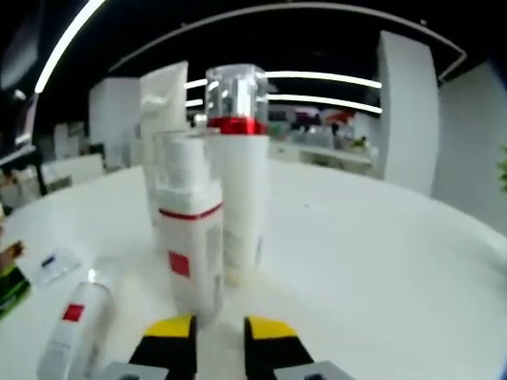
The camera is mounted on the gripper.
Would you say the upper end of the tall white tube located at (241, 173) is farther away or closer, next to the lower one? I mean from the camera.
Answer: Closer
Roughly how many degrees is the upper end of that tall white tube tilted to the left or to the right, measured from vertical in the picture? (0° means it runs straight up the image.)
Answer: 2° to the left
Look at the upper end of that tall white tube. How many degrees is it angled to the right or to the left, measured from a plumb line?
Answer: 3° to the left
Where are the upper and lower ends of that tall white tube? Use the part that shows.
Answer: (236, 64) and (243, 285)
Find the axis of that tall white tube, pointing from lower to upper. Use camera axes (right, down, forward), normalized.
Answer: x=-0.01, y=-0.98, z=-0.21
